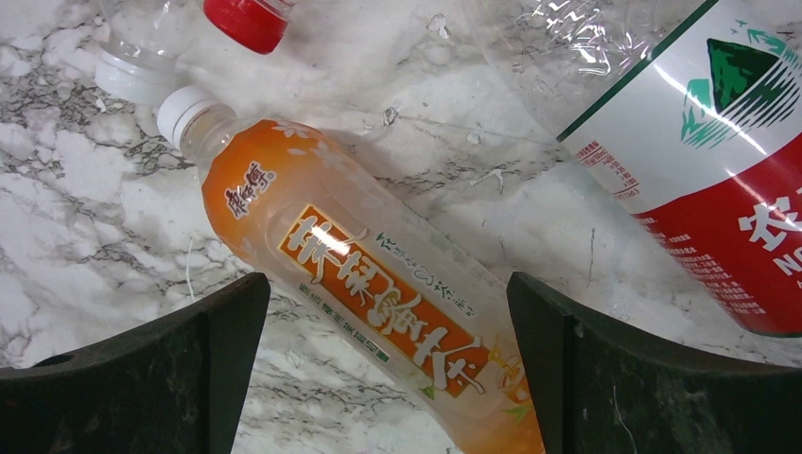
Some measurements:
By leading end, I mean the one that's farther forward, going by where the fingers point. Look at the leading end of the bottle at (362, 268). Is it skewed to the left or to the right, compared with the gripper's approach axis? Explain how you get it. Ends: left (174, 92); right (548, 442)
Axis, right to left (right, down, forward): [-0.73, -0.67, 0.10]
Fingers: [-0.01, -0.76, 0.65]
Result: to the left
